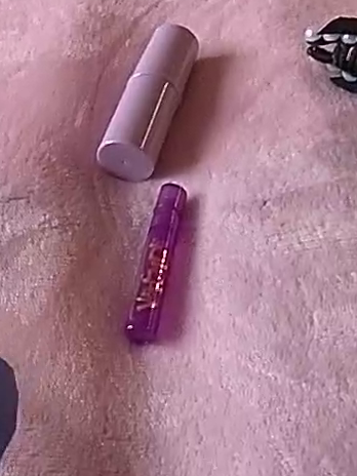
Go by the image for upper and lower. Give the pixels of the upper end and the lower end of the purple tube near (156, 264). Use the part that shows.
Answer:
(175, 184) and (138, 344)
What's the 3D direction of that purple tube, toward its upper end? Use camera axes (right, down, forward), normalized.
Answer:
(0.17, -0.77, 0.61)
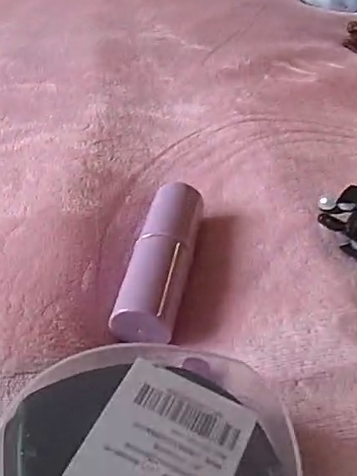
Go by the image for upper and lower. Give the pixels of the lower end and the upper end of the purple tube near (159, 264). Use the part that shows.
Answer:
(134, 345) and (184, 183)
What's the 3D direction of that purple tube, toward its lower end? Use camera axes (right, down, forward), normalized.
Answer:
(-0.19, 0.66, -0.72)
